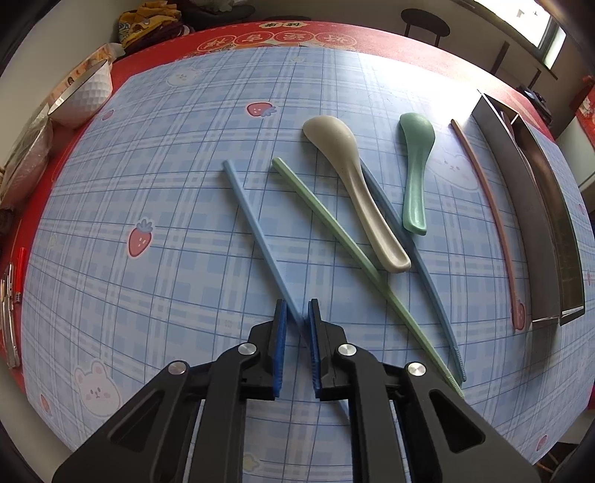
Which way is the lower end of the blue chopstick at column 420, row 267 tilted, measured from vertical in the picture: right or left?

Right

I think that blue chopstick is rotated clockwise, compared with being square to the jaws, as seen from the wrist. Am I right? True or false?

False

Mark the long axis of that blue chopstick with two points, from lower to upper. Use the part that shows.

column 465, row 381 and column 356, row 162

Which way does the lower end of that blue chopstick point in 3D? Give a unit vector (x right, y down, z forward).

[0.40, 0.86, -0.32]

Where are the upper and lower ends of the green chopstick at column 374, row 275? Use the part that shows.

column 273, row 158 and column 461, row 397

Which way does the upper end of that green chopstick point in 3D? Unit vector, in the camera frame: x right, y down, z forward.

[-0.59, -0.75, 0.29]

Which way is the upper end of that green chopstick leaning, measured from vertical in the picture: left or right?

Left

